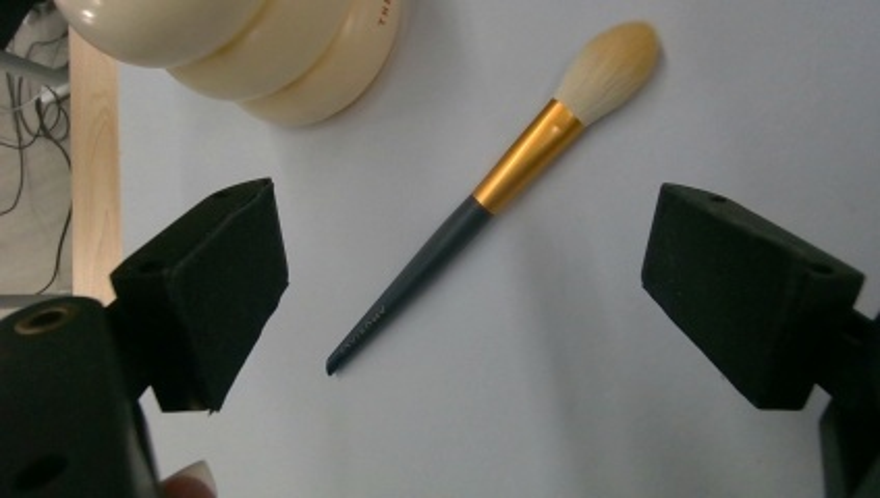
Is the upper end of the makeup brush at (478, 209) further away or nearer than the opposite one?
nearer
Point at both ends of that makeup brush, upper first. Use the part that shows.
(650, 27) and (325, 371)
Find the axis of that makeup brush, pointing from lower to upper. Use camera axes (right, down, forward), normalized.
x=0.66, y=-0.70, z=-0.29
